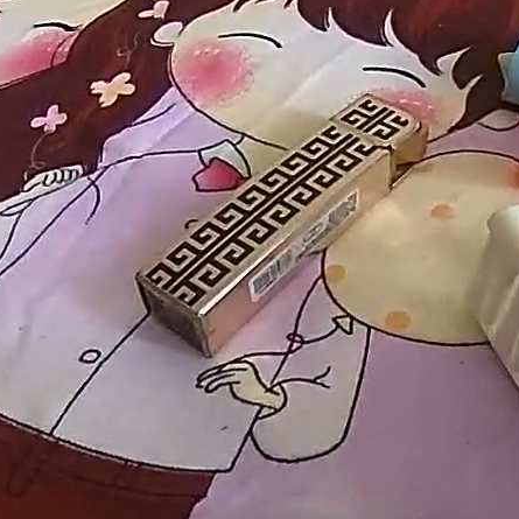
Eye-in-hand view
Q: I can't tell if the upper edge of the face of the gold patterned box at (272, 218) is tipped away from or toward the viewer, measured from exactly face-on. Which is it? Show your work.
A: Normal (right, down, forward): (-0.08, -0.64, -0.76)
Result: away
